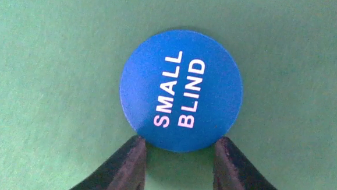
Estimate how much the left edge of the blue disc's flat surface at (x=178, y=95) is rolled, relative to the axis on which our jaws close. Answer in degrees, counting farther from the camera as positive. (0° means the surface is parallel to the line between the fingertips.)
0
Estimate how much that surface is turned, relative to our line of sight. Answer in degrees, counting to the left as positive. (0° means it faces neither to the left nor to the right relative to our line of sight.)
1
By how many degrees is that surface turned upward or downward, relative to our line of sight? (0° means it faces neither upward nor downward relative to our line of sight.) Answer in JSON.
{"direction": "down", "degrees": 10}
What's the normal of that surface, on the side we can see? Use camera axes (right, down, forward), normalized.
(-0.06, 0.17, -0.98)
